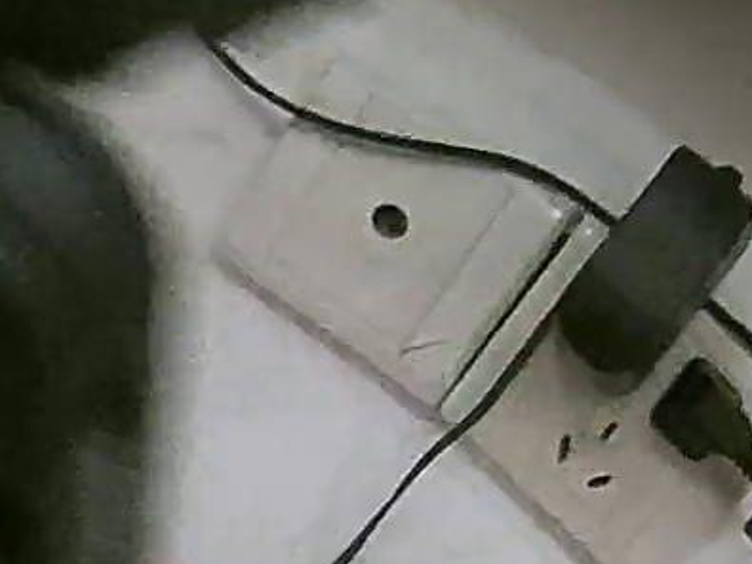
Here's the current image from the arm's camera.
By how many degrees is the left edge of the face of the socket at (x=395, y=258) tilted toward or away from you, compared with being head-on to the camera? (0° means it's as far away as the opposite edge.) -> 8° away.
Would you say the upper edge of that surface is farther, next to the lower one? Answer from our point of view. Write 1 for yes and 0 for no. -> 1
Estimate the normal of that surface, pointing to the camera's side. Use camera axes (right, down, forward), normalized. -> x=-0.15, y=-0.15, z=-0.98
